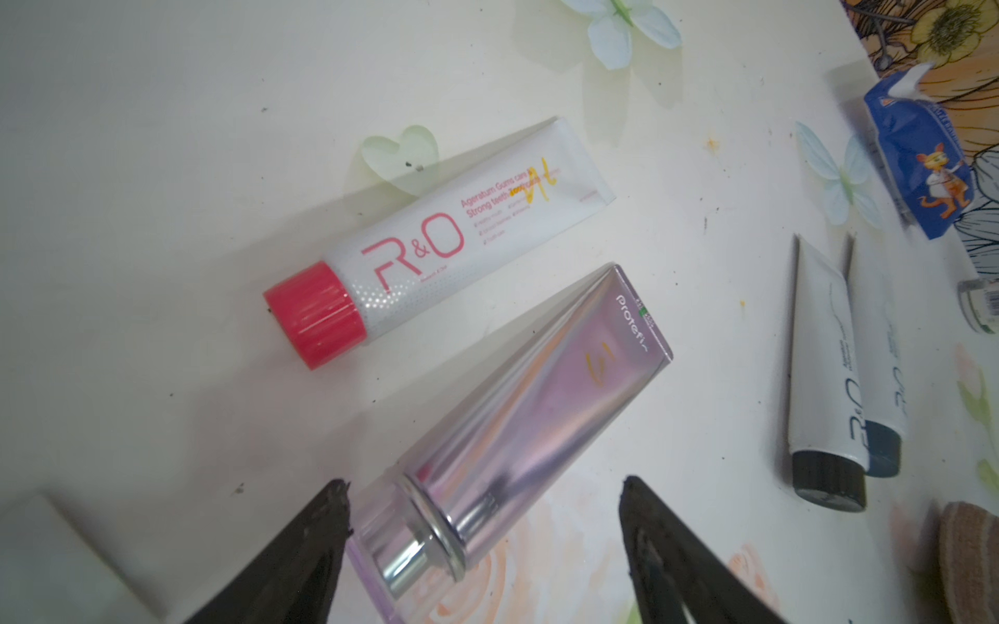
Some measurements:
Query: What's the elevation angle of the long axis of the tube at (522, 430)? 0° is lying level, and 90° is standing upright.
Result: 2 deg
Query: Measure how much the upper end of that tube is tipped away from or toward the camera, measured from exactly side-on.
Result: away from the camera by 22 deg
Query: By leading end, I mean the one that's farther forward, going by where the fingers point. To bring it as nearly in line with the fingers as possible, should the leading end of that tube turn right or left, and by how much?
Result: turn it left by 50 deg
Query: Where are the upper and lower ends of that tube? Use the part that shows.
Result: (652, 296) and (366, 589)
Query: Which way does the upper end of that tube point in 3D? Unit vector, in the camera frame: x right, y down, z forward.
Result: (0.73, -0.53, 0.43)
